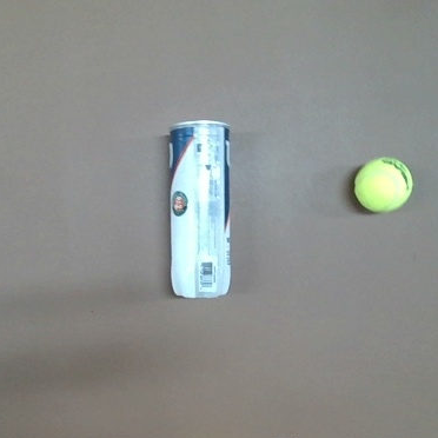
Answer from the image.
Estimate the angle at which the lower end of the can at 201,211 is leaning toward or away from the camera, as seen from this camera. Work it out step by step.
Ends: lower 202,297; upper 200,121
Axis, upper to lower (right, down, forward): [0.01, 1.00, -0.02]
Result: Toward by 2°
